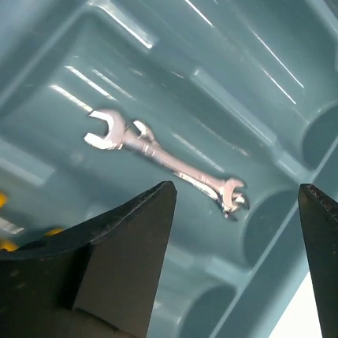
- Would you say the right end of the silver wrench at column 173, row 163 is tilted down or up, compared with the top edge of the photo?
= Down
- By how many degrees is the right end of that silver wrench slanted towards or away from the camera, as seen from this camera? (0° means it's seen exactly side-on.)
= 18 degrees away
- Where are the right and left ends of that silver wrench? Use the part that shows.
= column 249, row 206 and column 89, row 115
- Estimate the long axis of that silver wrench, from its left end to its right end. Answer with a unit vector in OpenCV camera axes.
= (0.83, 0.48, 0.29)
